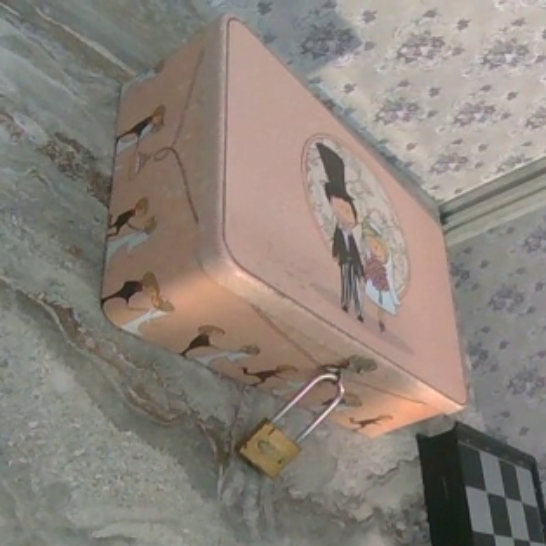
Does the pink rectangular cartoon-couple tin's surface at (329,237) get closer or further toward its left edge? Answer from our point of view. closer
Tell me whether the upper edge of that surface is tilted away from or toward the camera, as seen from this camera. away
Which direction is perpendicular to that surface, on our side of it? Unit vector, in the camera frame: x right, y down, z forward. x=0.74, y=-0.36, z=-0.57
